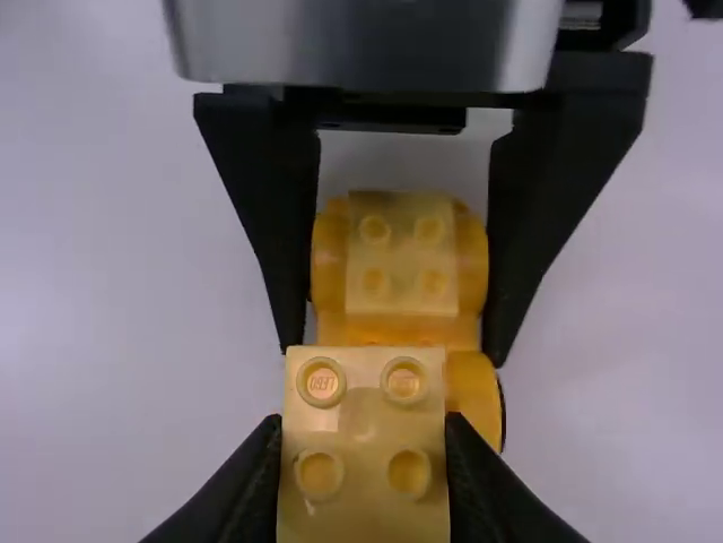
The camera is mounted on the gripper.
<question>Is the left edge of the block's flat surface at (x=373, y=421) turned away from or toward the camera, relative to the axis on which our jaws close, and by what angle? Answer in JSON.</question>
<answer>{"direction": "toward", "degrees": 2}</answer>
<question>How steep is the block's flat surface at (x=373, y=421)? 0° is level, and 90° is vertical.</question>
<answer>3°.</answer>
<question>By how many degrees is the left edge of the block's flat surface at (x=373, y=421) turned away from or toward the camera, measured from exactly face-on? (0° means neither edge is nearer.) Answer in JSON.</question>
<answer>{"direction": "toward", "degrees": 3}</answer>
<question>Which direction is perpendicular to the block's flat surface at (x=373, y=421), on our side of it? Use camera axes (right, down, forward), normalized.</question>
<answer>[0.02, -0.33, -0.94]</answer>
